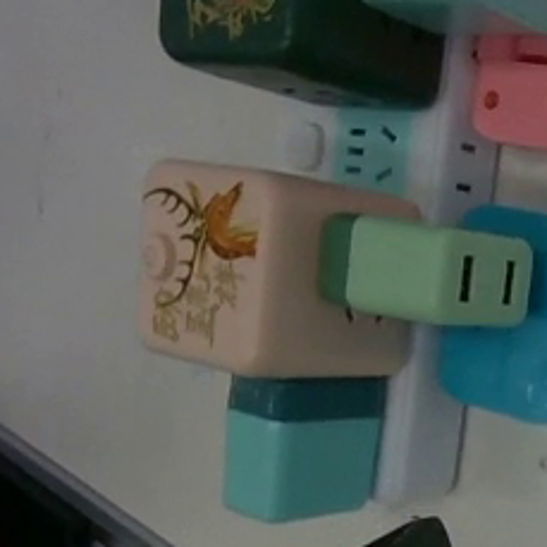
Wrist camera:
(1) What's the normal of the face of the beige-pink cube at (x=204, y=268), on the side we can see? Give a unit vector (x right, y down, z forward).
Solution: [-0.77, -0.08, -0.64]
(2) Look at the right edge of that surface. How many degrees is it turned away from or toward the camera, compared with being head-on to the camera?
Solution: 54° toward the camera
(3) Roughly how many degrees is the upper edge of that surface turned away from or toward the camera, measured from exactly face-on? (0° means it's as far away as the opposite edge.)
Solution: 7° away from the camera
